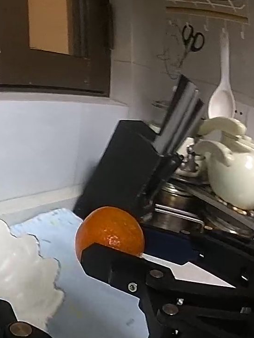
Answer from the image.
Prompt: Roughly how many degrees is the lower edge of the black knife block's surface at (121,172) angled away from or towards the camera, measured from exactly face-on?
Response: away from the camera by 8°

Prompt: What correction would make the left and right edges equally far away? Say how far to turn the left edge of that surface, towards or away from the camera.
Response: turn it towards the camera by 35°

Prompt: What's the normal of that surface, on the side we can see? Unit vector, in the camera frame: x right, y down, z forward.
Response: [-0.55, 0.11, -0.83]

